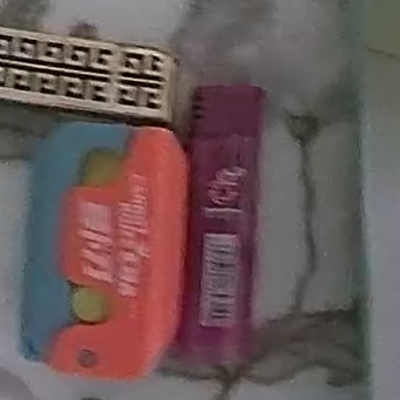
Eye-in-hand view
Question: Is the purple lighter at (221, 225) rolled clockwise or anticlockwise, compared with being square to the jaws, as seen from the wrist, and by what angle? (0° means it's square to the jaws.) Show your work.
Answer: Ends: upper (227, 83); lower (215, 365)
Axis, lower to upper (right, down, forward): [0.04, -1.00, -0.03]
Fingers: [-0.01, -0.67, 0.74]
Result: Clockwise by 3°

